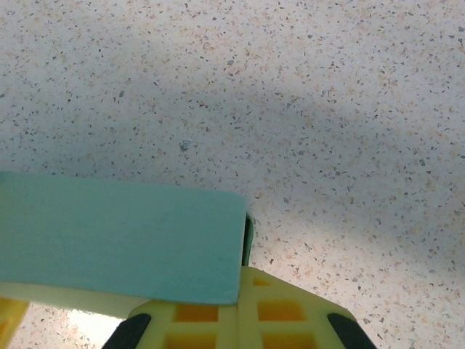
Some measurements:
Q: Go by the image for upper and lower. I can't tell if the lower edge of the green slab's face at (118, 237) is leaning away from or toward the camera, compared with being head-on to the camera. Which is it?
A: toward the camera
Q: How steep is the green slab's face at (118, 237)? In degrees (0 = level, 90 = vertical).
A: 36 degrees
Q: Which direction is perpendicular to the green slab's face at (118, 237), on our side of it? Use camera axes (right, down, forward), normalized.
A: x=0.01, y=-0.70, z=-0.71
